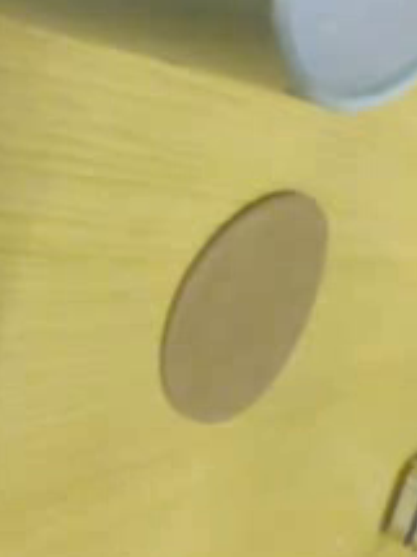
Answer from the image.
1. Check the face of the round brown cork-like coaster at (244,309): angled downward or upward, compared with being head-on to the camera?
downward
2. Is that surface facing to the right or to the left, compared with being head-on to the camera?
to the right
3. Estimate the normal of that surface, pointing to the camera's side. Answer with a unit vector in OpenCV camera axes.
(0.74, 0.38, -0.56)
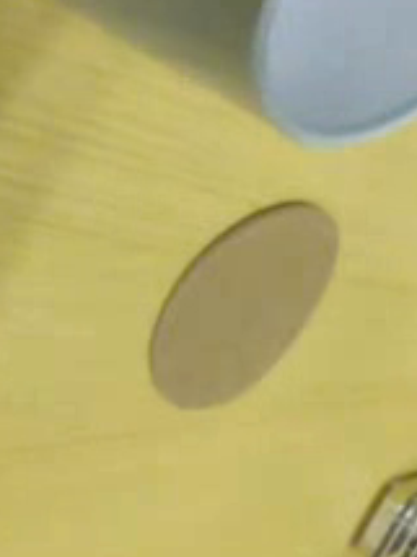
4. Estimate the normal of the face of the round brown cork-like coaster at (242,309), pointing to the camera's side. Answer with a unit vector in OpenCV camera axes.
(0.61, 0.52, -0.60)
